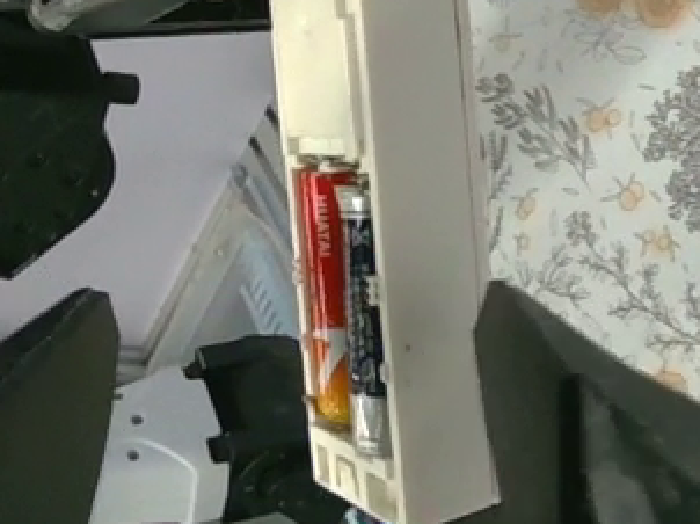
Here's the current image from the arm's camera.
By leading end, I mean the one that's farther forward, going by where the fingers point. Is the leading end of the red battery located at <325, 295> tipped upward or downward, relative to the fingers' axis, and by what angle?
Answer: 45° up.
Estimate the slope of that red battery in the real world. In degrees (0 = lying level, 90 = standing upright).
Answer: 14°.
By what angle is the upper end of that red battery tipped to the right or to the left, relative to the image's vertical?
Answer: 2° left.
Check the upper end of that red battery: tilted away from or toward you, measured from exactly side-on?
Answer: Toward.
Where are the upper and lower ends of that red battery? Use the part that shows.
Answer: <319, 166> and <330, 428>
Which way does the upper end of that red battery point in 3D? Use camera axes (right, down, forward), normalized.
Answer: [-0.04, -0.98, -0.18]
